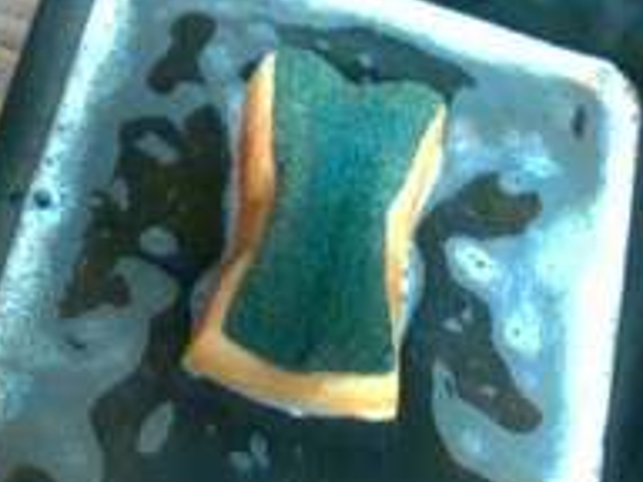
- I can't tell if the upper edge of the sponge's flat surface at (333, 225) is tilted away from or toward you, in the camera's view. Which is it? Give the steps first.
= Normal (right, down, forward): (0.24, -0.41, -0.88)
Result: Away from me
